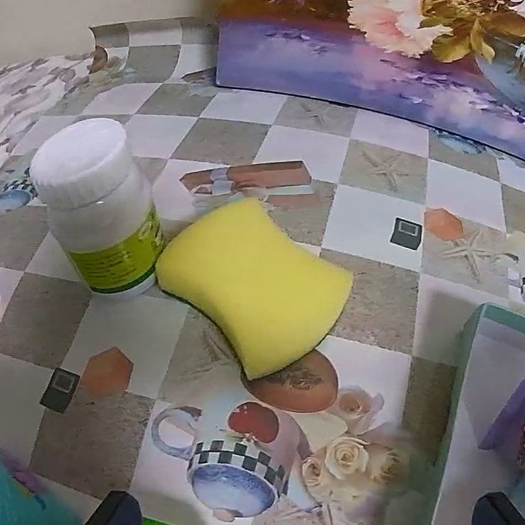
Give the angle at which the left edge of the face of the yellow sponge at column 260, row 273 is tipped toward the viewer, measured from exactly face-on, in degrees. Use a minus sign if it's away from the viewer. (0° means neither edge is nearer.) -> -1
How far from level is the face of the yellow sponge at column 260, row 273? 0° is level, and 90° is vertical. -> 1 degree
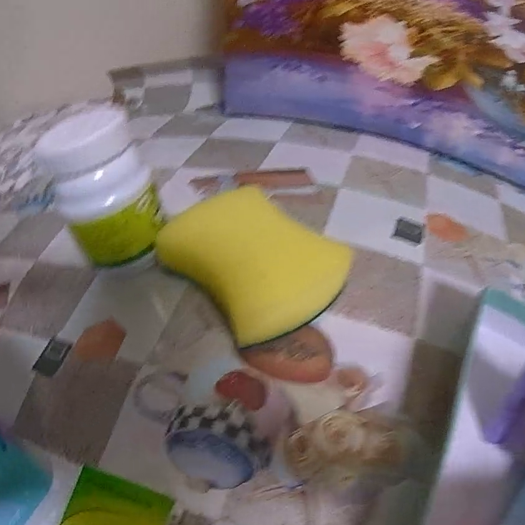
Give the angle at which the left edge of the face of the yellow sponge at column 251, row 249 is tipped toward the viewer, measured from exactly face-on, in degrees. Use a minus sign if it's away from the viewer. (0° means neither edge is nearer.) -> -5
